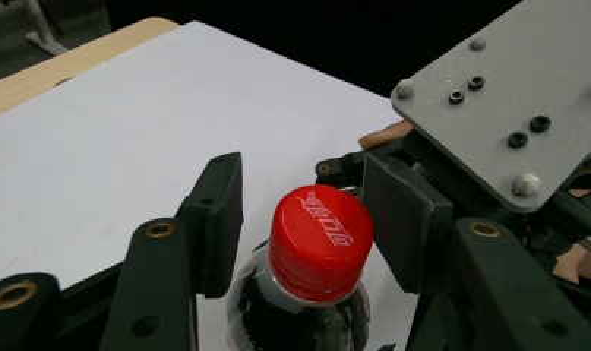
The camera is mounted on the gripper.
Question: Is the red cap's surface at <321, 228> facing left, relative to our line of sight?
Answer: no

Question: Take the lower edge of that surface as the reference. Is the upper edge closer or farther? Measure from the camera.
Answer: farther

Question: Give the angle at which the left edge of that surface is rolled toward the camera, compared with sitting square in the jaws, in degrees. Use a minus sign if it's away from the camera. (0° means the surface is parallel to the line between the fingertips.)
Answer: 5

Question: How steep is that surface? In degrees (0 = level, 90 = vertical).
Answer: 9°

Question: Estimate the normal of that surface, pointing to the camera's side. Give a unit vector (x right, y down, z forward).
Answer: [0.11, -0.74, -0.67]

